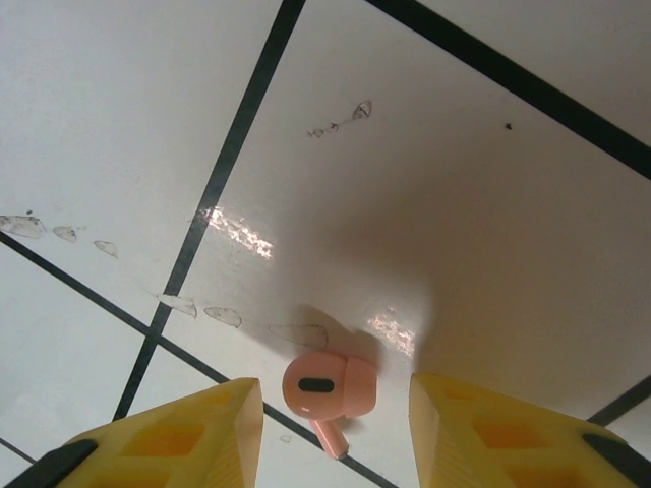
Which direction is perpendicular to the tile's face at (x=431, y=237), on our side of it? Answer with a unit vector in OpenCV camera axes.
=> [-0.26, 0.38, -0.89]
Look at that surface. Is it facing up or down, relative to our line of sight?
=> Down
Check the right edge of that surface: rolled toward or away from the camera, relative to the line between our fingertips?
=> Toward
